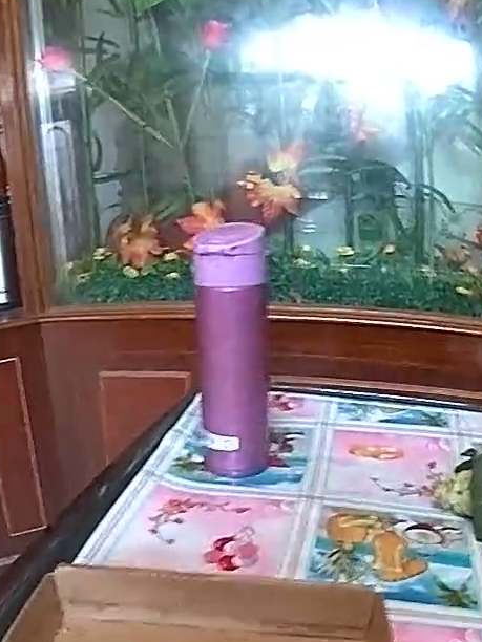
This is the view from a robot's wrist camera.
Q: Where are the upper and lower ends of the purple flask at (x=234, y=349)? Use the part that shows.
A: (x=227, y=222) and (x=237, y=477)
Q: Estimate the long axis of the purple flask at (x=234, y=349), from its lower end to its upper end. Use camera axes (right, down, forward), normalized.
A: [-0.03, -0.98, -0.20]
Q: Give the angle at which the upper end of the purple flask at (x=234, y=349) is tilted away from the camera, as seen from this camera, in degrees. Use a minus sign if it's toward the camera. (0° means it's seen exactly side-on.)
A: -15
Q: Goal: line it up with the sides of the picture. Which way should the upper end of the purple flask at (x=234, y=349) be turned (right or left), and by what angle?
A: Turn it right by 2 degrees
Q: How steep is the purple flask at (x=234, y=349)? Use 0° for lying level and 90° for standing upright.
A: 89 degrees
